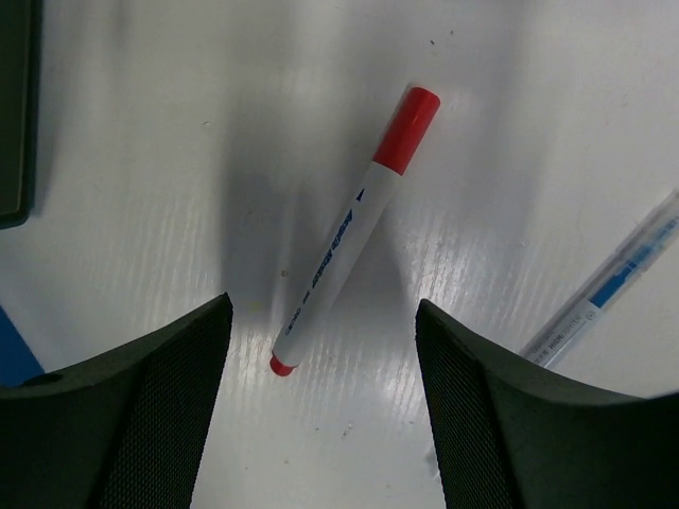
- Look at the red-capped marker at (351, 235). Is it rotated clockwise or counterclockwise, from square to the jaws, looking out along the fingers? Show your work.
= Ends: upper (428, 91); lower (277, 374)
Axis, lower to upper (right, down, forward): x=0.46, y=-0.87, z=-0.20
Fingers: x=0.01, y=-0.77, z=0.64
Result: Clockwise.
